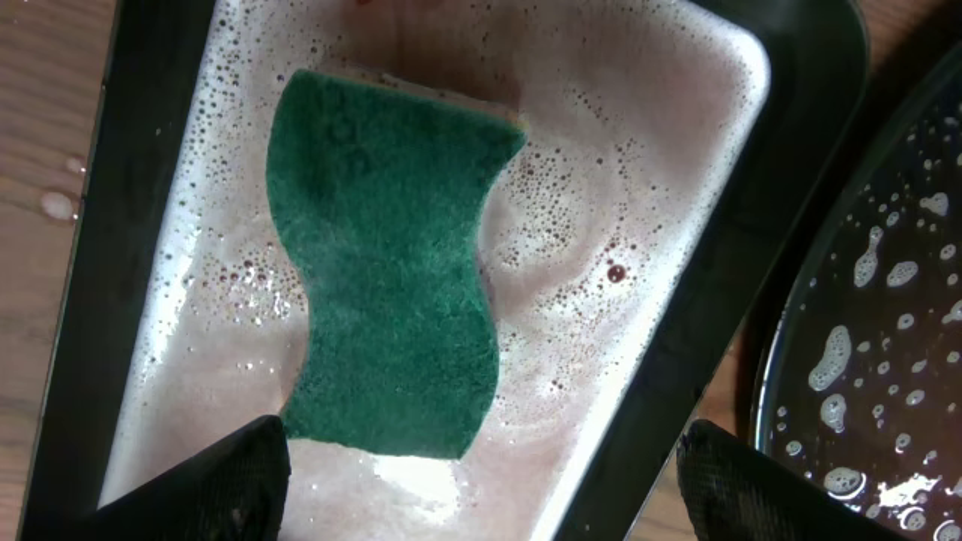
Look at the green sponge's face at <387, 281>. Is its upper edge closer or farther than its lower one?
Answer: Closer.
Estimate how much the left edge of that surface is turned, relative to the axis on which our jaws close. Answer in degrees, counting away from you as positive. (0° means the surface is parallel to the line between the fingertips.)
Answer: -4
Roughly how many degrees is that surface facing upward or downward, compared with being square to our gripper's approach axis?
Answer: Up by 8°.
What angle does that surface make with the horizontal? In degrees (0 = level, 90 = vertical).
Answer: 4°.
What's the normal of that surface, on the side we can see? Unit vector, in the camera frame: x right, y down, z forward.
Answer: [0.07, 0.31, -0.95]
